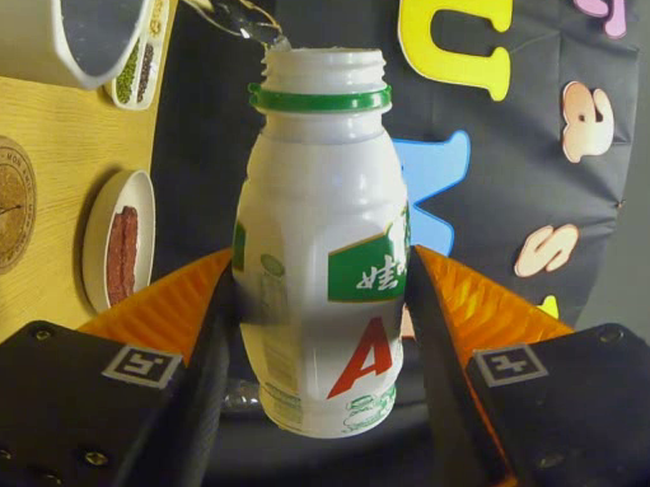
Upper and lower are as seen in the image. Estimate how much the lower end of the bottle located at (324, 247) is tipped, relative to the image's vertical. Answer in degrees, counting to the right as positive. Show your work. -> Ends: lower (330, 438); upper (320, 49)
Result: 1
